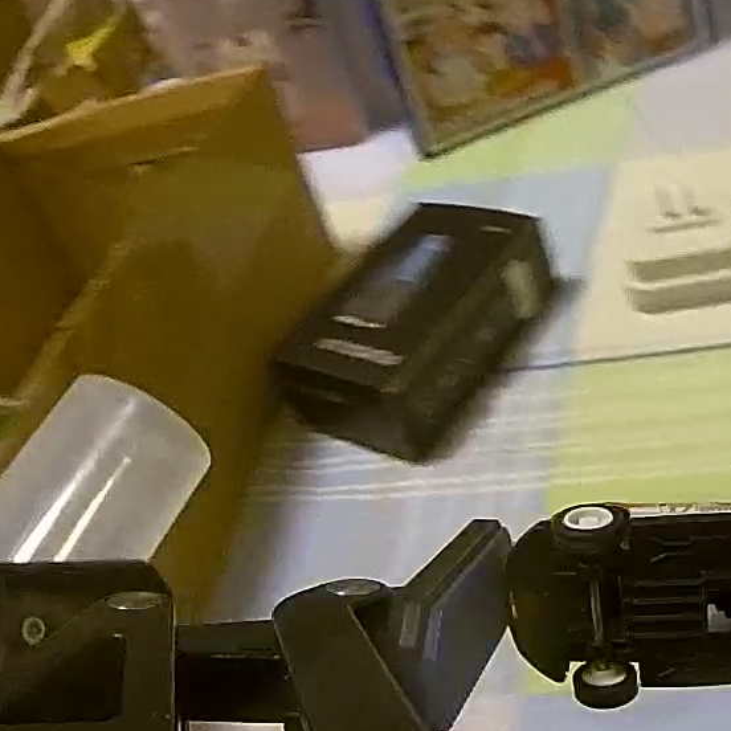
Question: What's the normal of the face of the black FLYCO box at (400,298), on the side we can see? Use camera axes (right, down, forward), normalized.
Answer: x=-0.33, y=-0.72, z=-0.62

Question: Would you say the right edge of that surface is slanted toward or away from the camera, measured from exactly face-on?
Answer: toward the camera

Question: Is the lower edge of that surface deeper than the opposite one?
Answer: no

